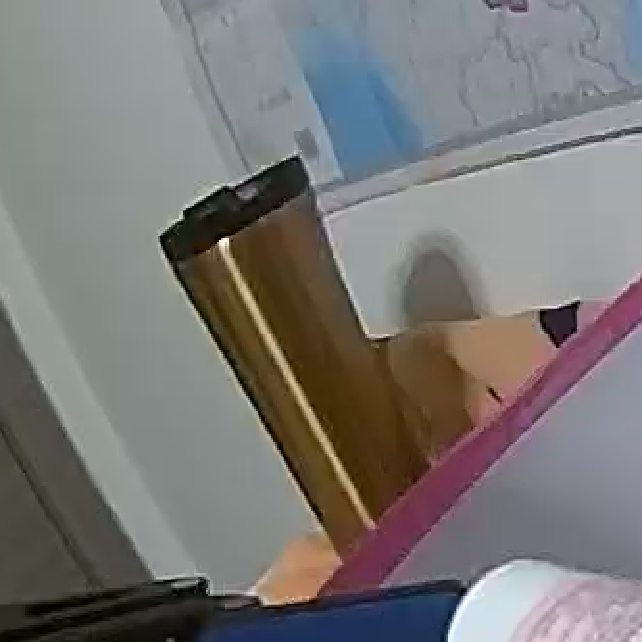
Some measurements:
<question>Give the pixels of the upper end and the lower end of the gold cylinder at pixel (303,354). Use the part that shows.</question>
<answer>(226,186) and (390,518)</answer>
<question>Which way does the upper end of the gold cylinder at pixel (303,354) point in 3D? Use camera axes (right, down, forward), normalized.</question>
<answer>[-0.45, -0.85, -0.27]</answer>
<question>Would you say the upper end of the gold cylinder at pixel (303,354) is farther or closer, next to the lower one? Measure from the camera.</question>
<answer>Closer.</answer>
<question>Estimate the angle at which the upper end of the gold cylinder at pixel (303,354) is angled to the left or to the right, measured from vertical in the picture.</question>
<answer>Left by 26 degrees.</answer>
